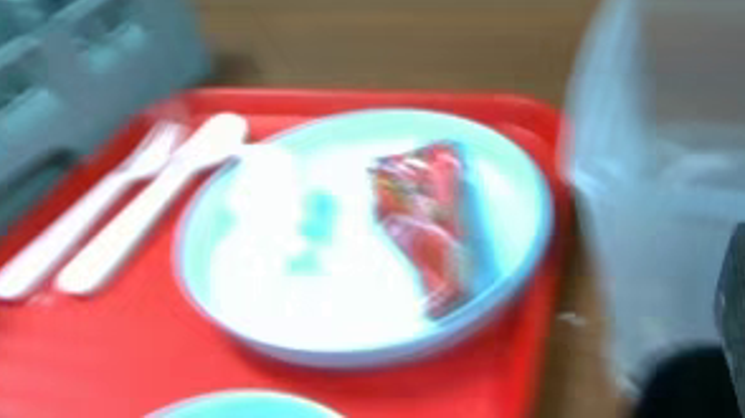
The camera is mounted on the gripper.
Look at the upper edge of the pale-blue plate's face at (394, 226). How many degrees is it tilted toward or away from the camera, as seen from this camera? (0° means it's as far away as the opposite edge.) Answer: away by 50 deg
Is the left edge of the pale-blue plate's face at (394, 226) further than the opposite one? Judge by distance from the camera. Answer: yes
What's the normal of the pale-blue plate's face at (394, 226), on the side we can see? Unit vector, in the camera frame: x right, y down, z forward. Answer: (-0.24, -0.76, -0.61)
